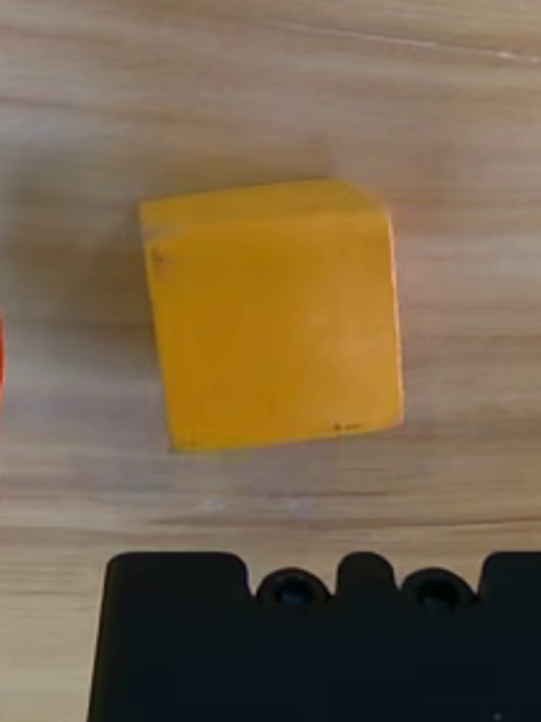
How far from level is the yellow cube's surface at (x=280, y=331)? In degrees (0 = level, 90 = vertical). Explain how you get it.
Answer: Normal (right, down, forward): x=0.10, y=0.33, z=-0.94
Up: x=0.14, y=0.33, z=-0.93
Result: 2 deg.
